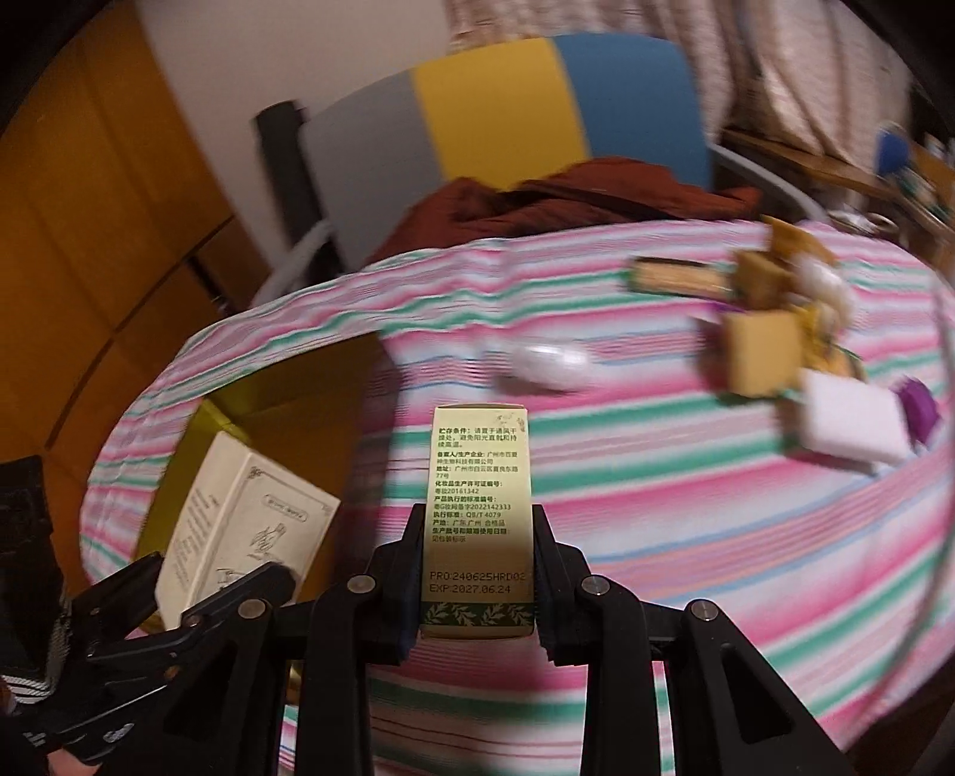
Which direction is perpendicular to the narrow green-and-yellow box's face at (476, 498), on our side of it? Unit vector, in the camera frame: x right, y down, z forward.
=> x=-0.06, y=-0.59, z=-0.81
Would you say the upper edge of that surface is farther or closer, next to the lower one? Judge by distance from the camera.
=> Farther.
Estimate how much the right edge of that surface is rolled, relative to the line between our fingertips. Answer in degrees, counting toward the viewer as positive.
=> 4
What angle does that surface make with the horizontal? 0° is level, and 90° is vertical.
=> 15°.
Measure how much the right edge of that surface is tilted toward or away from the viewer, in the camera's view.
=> 4° toward the viewer.
